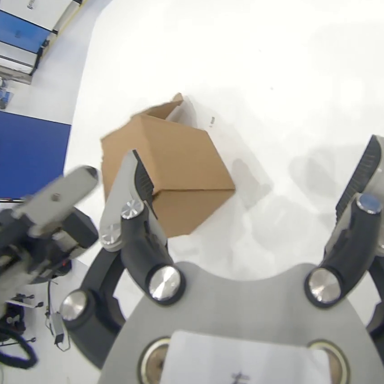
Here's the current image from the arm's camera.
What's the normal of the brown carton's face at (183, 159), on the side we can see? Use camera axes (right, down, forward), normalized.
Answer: x=0.56, y=-0.55, z=-0.62
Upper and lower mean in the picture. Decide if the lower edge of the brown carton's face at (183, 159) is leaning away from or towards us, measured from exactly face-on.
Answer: Towards
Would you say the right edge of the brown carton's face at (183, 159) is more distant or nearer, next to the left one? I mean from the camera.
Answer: More distant
